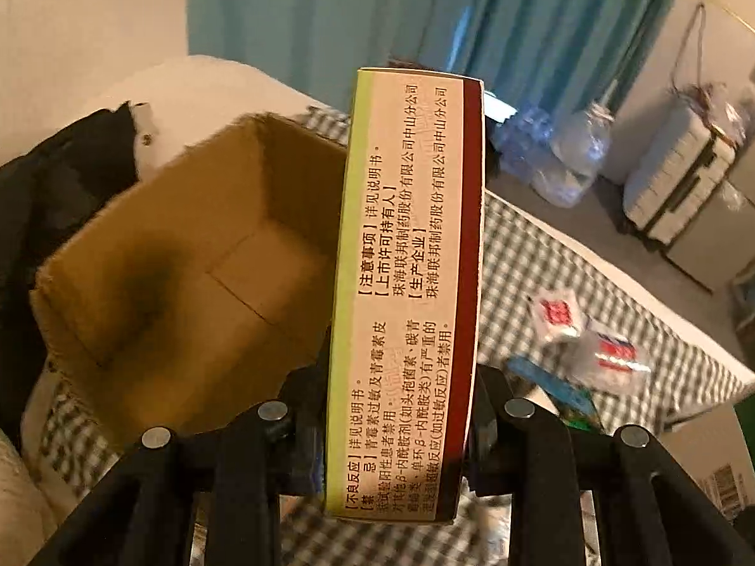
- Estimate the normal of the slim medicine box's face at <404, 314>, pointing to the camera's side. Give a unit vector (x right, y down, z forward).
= [-0.03, -0.05, -1.00]
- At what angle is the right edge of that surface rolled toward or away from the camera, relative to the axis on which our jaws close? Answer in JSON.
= {"direction": "none", "degrees": 0}
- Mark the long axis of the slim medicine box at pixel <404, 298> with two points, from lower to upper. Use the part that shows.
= <388, 525> and <416, 68>
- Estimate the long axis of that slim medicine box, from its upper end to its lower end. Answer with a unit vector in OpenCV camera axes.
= [-0.07, 1.00, -0.05]
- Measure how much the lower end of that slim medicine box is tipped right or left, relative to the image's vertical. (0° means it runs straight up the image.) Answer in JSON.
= {"direction": "left", "degrees": 4}
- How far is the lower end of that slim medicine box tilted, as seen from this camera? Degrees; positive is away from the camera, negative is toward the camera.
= -1
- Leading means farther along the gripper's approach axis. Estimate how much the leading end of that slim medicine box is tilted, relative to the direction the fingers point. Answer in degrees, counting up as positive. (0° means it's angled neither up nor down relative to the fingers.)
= 65
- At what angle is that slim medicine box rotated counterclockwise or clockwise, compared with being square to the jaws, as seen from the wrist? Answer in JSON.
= {"direction": "clockwise", "degrees": 4}
